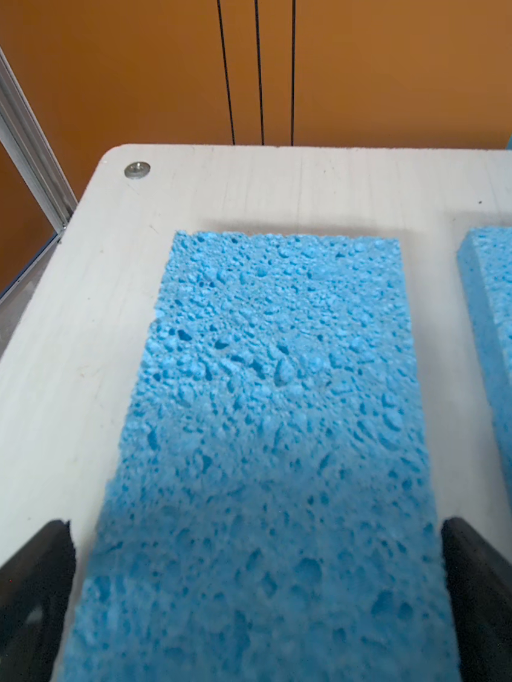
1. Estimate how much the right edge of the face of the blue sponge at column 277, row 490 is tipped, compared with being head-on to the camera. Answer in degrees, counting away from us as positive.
0
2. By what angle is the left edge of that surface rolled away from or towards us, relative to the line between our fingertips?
2 deg away
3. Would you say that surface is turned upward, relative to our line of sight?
Yes
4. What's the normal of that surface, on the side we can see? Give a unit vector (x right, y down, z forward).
[-0.05, -0.54, -0.84]
